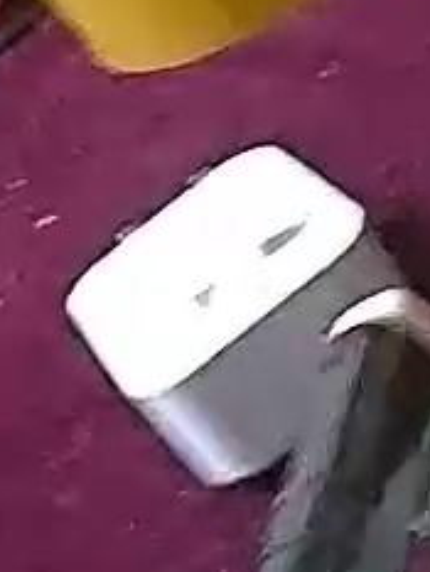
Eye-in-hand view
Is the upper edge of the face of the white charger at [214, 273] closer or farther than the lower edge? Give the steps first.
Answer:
Normal (right, down, forward): (-0.53, -0.70, -0.48)
Result: Farther
